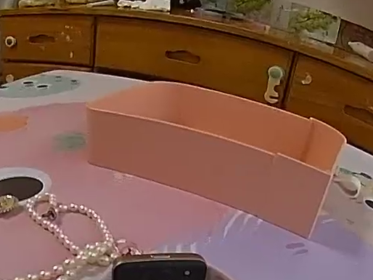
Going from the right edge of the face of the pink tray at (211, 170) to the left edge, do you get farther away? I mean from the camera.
Yes
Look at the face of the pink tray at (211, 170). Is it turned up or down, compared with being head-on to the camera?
Down
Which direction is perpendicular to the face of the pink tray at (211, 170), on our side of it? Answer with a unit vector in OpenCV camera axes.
[-0.40, 0.27, -0.88]
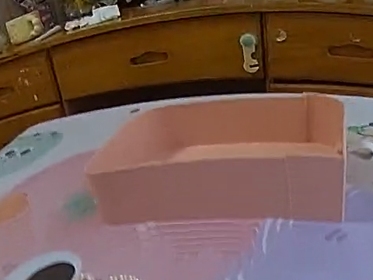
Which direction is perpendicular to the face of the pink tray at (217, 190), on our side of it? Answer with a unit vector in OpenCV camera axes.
[-0.26, 0.41, -0.87]
